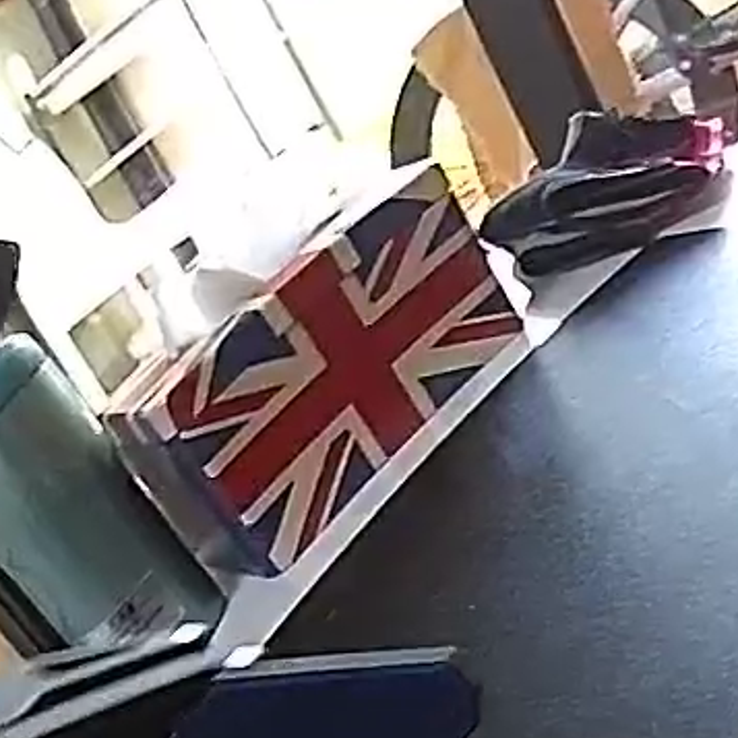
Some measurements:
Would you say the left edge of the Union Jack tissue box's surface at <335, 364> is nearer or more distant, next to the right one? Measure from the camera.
Nearer

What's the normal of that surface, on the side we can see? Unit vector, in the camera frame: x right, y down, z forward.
(0.45, -0.01, -0.89)

